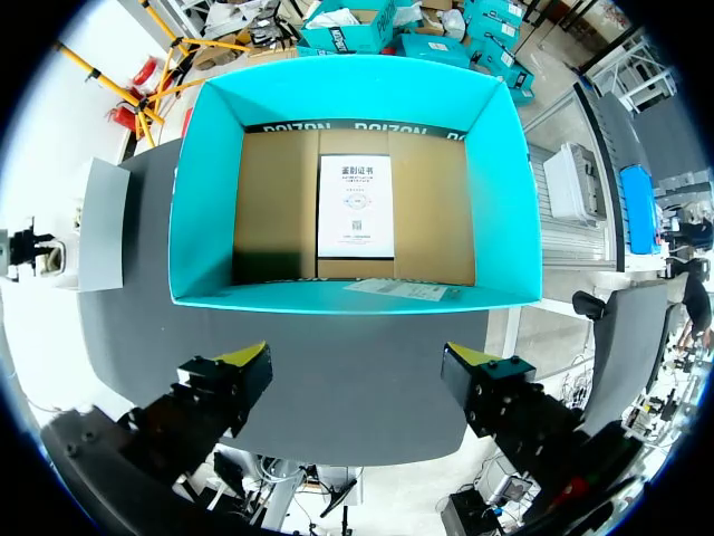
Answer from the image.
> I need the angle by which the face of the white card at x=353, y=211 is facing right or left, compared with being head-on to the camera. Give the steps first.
Normal (right, down, forward): (0.00, 0.04, -1.00)
Result: Left by 1°.
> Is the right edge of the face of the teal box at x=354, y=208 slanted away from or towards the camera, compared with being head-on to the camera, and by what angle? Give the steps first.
Normal (right, down, forward): (0.00, 0.04, -1.00)
Result: Towards the camera by 1°.
